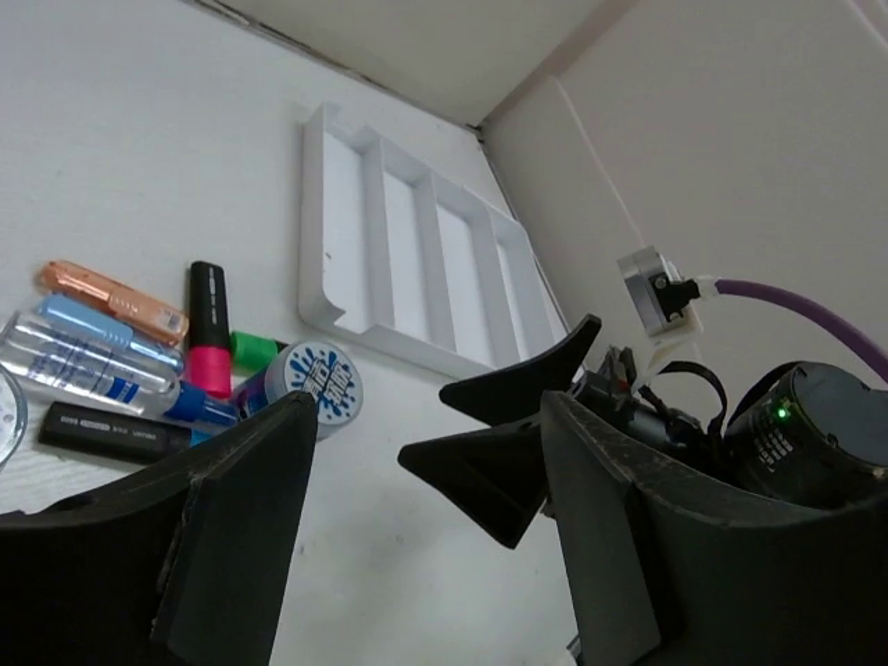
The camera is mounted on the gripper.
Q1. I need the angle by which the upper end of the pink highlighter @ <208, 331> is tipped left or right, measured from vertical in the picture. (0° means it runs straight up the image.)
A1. 0 degrees

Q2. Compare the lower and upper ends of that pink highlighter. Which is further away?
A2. upper

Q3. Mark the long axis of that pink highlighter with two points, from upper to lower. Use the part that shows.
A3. <208, 261> and <209, 400>

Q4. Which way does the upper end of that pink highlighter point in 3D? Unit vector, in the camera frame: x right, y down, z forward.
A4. (-0.20, -0.86, 0.47)

